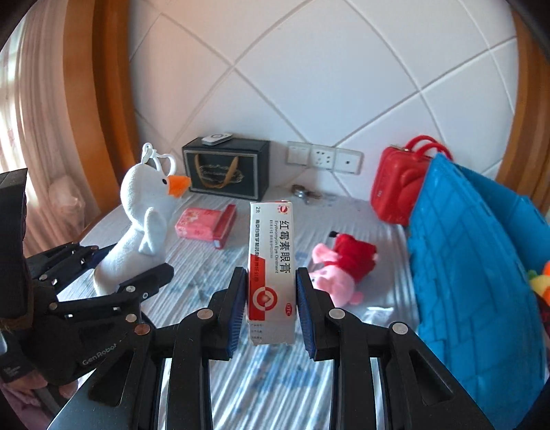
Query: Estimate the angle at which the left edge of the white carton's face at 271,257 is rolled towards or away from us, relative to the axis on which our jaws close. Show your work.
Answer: Normal (right, down, forward): [-0.01, -0.38, -0.93]
Line between the fingertips: [1.00, 0.00, 0.02]
Result: 2 degrees away
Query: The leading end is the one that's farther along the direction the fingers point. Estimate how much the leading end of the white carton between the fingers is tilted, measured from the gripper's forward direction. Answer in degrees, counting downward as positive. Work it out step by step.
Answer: Ends: upper 271,201; lower 271,345
Axis, lower to upper (right, down, forward): [-0.01, -0.94, 0.34]
Fingers: [-0.02, -0.24, 0.97]
Result: -56
